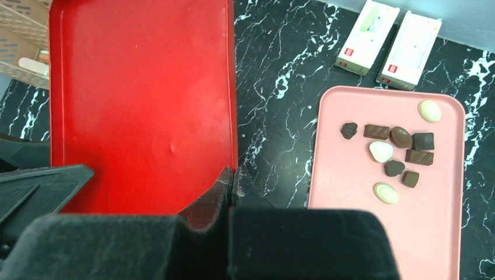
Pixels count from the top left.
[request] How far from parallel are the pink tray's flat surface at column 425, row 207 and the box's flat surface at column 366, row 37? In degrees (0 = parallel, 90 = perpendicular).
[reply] 1°
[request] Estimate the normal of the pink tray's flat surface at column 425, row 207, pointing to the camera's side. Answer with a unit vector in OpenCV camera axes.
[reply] [-0.17, -0.15, -0.97]
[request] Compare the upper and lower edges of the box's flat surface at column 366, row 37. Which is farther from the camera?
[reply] upper
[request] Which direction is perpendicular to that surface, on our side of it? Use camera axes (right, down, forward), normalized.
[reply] [-0.19, -0.16, -0.97]
